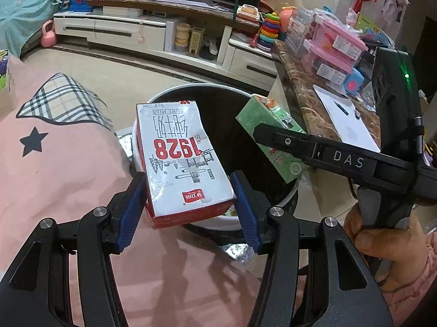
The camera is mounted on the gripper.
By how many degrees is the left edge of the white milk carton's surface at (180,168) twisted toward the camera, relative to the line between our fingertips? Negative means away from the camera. 7
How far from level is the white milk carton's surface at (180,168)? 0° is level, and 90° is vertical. 2°
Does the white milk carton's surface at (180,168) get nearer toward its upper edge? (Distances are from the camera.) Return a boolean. False
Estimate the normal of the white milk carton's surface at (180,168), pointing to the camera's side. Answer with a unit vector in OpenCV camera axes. [0.27, -0.50, -0.82]
